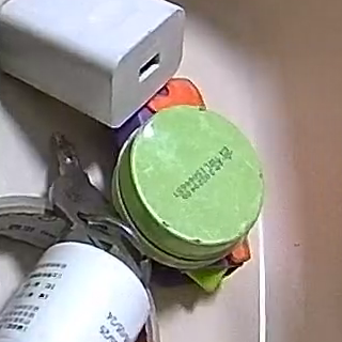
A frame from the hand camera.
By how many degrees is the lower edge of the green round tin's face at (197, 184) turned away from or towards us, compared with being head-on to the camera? 25 deg towards
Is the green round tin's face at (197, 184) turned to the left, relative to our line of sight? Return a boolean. false
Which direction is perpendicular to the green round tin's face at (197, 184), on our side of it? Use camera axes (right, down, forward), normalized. (0.37, -0.40, -0.84)
